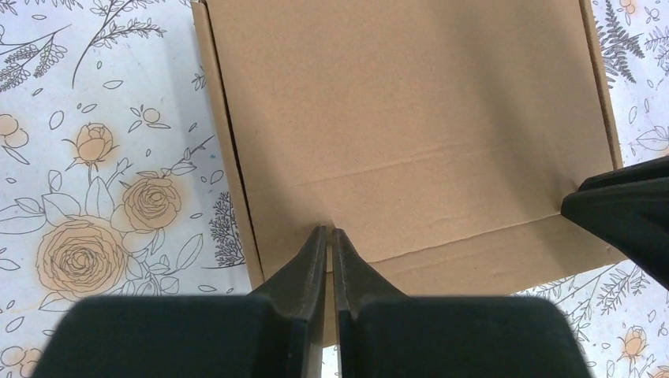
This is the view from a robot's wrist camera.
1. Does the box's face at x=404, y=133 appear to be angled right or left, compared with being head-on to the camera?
Right.
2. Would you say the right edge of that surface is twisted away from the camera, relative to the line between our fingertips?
Yes.
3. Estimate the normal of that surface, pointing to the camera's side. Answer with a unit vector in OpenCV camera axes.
[0.15, -0.07, -0.99]
